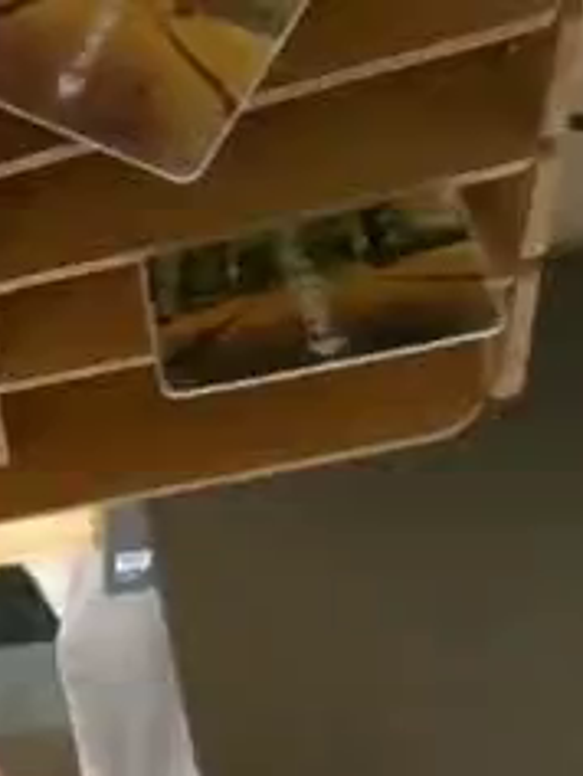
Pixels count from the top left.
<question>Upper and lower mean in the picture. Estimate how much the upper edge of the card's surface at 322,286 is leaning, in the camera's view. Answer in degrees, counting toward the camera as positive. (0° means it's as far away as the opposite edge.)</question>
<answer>-49</answer>
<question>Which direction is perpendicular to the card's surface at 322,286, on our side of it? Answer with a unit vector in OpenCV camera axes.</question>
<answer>x=0.01, y=-0.71, z=-0.70</answer>
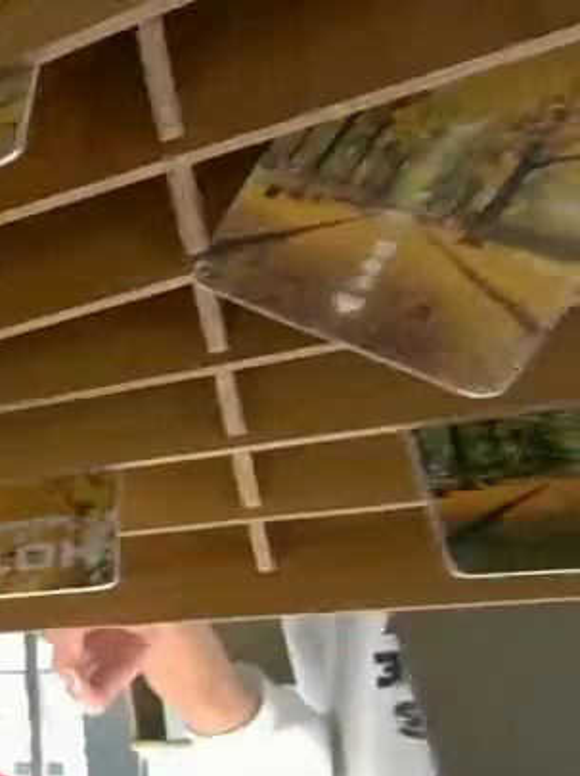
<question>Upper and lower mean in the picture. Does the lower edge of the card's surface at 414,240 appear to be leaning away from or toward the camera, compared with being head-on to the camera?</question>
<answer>toward</answer>
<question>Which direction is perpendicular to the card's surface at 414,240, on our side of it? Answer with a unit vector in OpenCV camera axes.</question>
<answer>x=-0.07, y=-0.18, z=-0.98</answer>
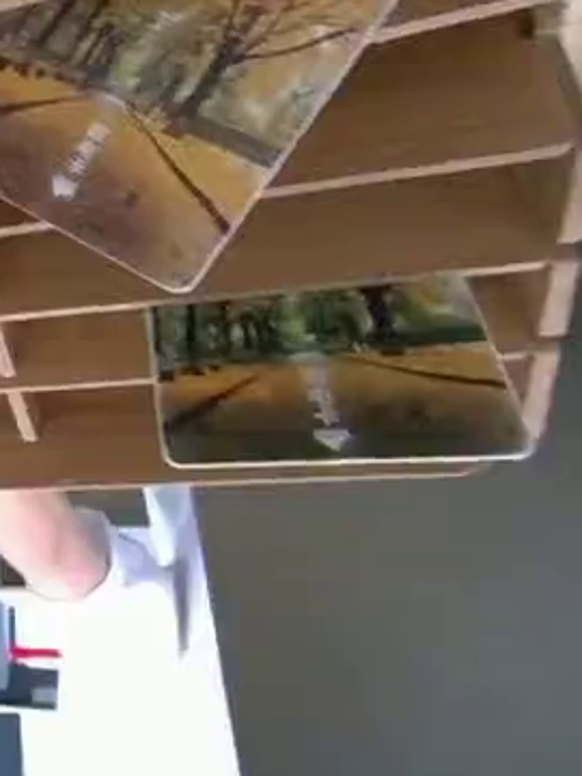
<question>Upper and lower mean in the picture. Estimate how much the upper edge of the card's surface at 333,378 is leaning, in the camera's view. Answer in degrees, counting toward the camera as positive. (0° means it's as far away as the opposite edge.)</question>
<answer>-35</answer>
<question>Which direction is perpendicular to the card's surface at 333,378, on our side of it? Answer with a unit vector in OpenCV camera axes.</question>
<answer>x=0.04, y=-0.57, z=-0.82</answer>
